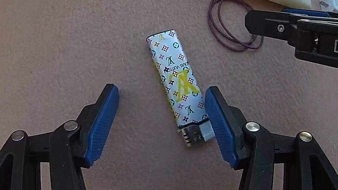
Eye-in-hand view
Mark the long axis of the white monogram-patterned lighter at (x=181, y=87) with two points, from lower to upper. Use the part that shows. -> (x=201, y=143) and (x=160, y=32)
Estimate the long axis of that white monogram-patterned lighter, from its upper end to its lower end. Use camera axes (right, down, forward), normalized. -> x=0.33, y=0.94, z=0.00
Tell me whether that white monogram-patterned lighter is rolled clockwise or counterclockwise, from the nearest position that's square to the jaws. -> CCW
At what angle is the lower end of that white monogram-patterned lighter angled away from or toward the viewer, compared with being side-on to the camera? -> 1° toward
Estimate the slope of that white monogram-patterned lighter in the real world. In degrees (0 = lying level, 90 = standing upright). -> 1°
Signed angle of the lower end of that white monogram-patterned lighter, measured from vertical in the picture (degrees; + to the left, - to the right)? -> -20
